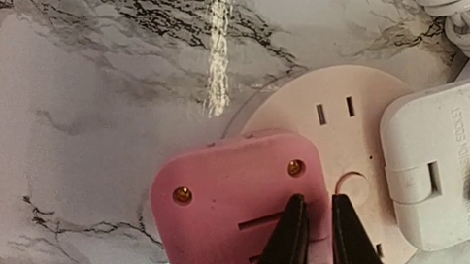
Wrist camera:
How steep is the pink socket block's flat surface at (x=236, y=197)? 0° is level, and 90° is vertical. 0°
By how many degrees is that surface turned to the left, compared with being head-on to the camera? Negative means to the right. -12
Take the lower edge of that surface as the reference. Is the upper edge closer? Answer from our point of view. yes
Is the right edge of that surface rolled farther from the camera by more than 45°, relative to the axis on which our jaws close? no
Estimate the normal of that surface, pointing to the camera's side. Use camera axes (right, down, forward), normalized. x=0.19, y=0.13, z=-0.97
